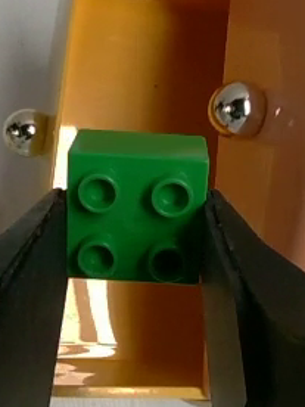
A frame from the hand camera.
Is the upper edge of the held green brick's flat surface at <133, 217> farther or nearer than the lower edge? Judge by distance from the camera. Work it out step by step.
Normal (right, down, forward): [0.02, 0.36, -0.93]
Result: nearer
